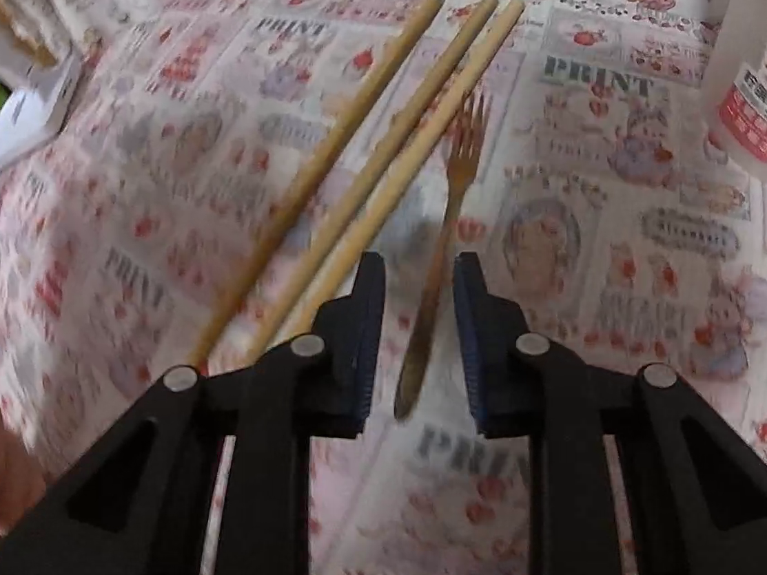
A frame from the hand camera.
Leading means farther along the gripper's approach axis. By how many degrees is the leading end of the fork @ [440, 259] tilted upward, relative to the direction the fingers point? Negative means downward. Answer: 46
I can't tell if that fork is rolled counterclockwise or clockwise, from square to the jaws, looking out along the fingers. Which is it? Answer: Clockwise
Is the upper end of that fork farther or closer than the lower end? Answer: Farther
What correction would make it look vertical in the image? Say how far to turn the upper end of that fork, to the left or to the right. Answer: Turn it to the left by 14°
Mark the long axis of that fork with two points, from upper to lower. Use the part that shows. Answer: [477, 94] and [399, 420]
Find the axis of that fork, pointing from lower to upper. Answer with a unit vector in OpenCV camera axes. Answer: [0.27, -0.95, 0.18]
